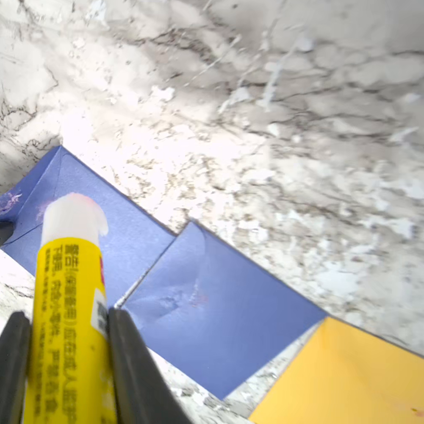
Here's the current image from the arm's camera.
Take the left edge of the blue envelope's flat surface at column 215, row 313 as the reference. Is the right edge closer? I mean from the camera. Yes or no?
no
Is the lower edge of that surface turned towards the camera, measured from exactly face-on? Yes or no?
no
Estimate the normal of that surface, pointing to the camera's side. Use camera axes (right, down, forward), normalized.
(0.17, 0.37, -0.91)
